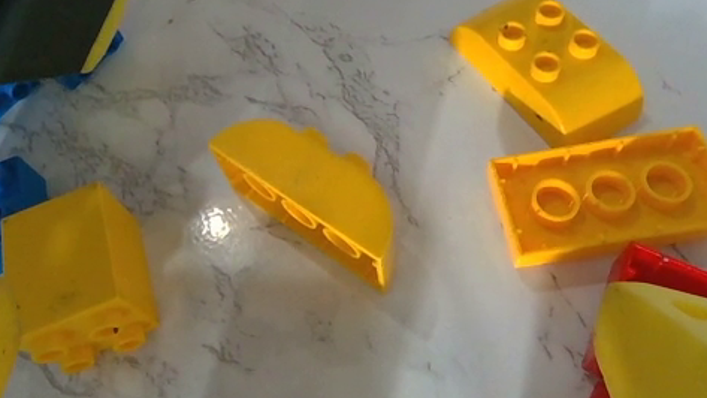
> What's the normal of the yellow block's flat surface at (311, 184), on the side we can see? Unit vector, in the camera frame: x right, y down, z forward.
[-0.08, -0.39, -0.92]
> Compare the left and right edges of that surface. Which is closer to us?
right
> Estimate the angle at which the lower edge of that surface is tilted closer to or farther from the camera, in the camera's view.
25° closer
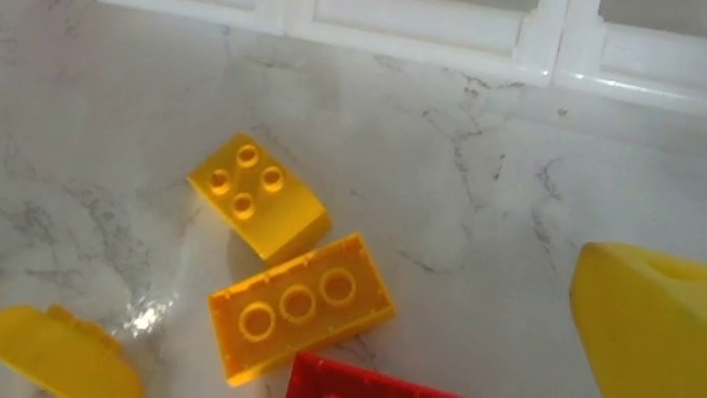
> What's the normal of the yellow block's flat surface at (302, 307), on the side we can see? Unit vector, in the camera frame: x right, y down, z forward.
[-0.13, -0.48, -0.87]
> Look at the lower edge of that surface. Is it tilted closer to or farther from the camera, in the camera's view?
closer
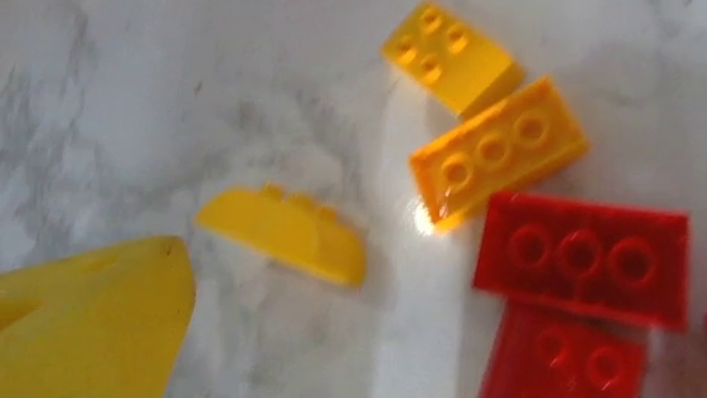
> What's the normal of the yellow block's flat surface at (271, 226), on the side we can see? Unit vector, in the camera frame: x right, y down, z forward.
[-0.50, -0.28, -0.82]
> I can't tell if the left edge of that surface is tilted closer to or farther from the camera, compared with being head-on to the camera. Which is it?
farther
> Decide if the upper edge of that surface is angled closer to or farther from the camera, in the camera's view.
farther
